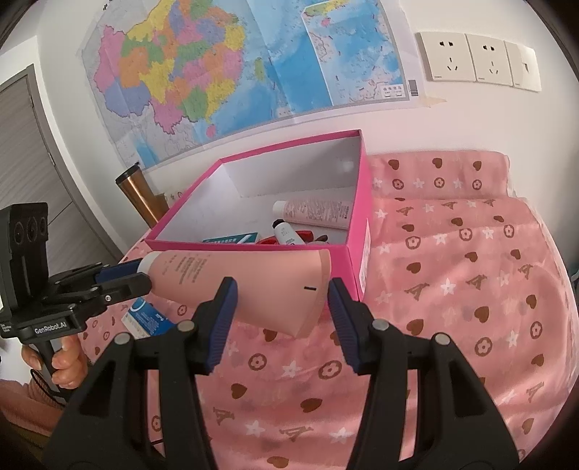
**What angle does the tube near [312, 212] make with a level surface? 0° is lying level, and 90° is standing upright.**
7°

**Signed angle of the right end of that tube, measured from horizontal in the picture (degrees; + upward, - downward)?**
-5

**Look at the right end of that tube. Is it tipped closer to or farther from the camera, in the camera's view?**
closer to the camera

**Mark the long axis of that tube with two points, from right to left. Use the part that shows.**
[351, 216] and [272, 209]

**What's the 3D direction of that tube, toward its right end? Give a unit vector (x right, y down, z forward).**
x=0.89, y=0.13, z=-0.45

